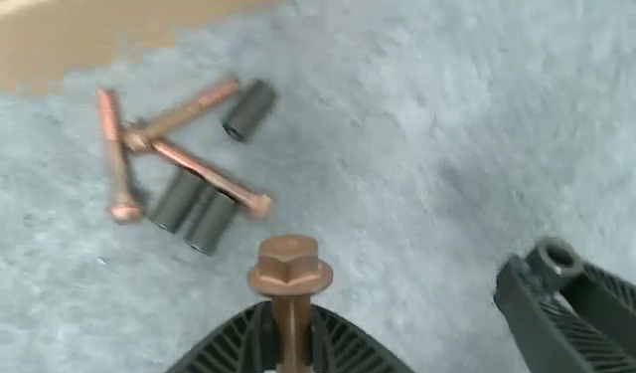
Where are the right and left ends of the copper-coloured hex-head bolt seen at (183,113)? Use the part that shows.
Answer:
(238,82) and (126,145)
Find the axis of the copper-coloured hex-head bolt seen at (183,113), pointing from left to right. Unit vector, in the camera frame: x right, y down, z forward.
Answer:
x=0.75, y=-0.53, z=0.39
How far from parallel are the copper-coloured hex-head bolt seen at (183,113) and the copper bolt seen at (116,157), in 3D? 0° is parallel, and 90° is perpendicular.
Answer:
64°
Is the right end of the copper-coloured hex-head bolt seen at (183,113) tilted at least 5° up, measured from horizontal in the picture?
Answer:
yes
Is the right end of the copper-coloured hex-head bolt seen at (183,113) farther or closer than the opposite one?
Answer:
farther
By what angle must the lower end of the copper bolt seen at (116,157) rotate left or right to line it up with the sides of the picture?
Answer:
turn it left by 10°
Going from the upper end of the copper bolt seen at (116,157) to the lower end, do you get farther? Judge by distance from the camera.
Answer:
no
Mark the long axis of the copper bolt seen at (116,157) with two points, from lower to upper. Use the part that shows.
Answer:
(127,222) and (104,87)
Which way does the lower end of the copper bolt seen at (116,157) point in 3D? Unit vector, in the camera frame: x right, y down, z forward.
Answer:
x=0.22, y=0.94, z=-0.25
